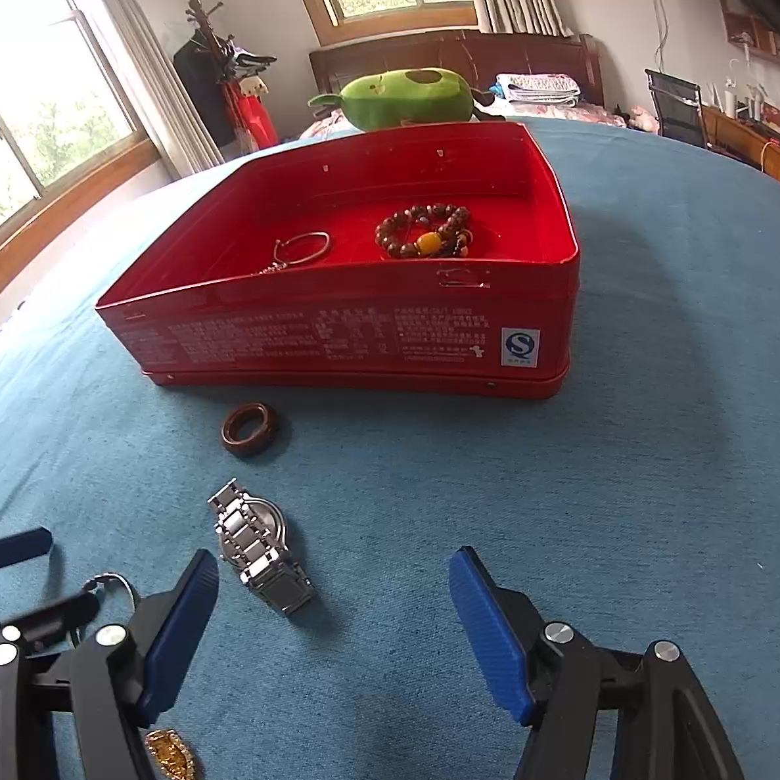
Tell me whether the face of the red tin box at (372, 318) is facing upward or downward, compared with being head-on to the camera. downward
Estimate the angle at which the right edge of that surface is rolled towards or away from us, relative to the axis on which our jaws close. towards us by 17°
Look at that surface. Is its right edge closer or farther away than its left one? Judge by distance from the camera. closer
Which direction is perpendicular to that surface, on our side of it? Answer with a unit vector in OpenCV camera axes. (-0.21, 0.74, -0.64)
